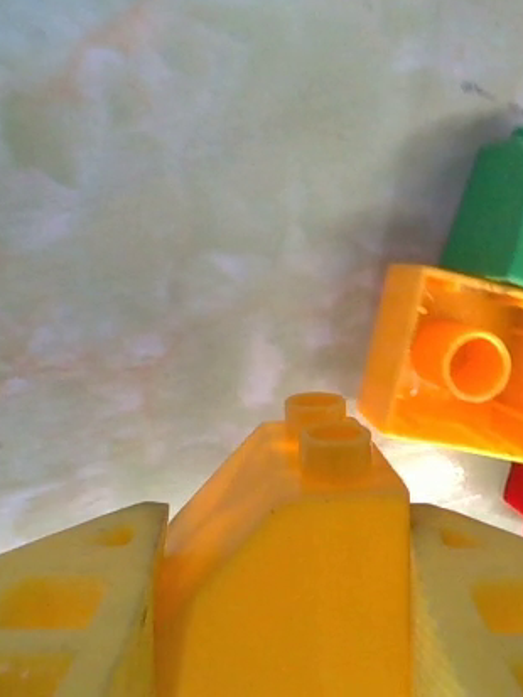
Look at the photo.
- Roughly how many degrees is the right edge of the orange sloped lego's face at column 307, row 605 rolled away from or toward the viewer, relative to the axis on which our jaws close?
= Away from the viewer by 4°
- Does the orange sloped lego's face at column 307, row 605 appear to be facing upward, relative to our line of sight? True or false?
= False
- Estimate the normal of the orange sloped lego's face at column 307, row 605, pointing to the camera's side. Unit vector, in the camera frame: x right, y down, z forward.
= x=0.03, y=0.10, z=-0.99
